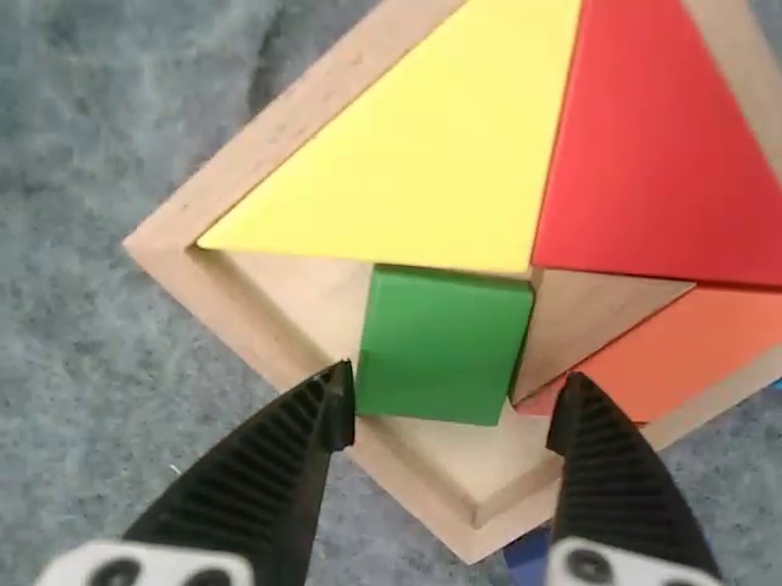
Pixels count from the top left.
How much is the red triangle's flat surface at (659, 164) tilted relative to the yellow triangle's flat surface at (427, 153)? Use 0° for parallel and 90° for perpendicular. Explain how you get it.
Normal (right, down, forward): [0.05, 0.41, -0.91]
Other normal: [0.04, 0.40, -0.92]
Result: 1°.
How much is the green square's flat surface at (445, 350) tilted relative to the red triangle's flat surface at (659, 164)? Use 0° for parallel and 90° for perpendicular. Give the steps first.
Normal (right, down, forward): [0.06, 0.41, -0.91]
Other normal: [0.05, 0.41, -0.91]
Result: 1°.
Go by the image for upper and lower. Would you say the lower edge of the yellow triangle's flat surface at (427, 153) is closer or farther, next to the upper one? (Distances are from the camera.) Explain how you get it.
Normal (right, down, forward): [0.04, 0.40, -0.92]
Result: Farther.
